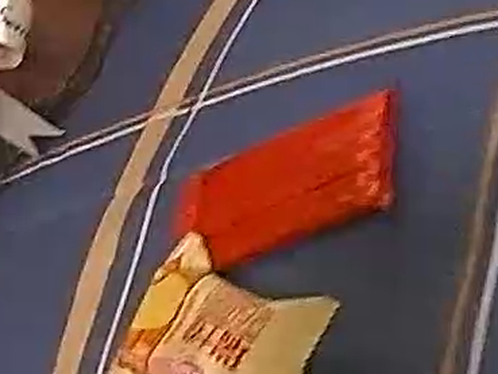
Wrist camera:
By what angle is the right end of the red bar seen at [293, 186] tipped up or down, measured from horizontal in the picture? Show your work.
Ends: right [411, 135]; left [178, 244]
Result: up by 25°

